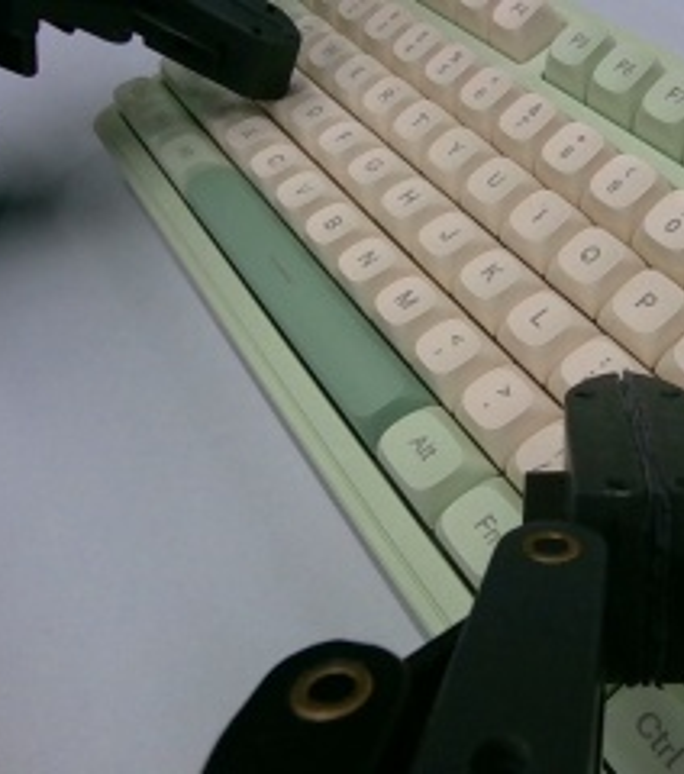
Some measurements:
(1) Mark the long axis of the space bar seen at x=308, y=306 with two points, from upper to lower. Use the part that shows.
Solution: x=199, y=172 and x=405, y=424
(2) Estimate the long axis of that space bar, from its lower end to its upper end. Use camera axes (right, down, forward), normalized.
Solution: [-0.45, -0.60, 0.66]
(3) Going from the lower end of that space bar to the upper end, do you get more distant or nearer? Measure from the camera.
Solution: More distant.
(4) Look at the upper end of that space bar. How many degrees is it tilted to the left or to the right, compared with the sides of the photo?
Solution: To the left by 39°.
